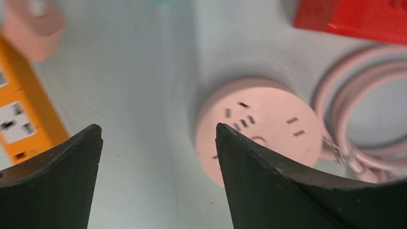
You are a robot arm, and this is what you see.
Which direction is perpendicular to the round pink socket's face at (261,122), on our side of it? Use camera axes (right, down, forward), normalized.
(0.02, 0.36, -0.93)
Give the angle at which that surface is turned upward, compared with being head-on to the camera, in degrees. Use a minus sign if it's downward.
-23
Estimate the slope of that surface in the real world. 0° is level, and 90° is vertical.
1°.
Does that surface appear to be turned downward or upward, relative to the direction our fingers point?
Up.
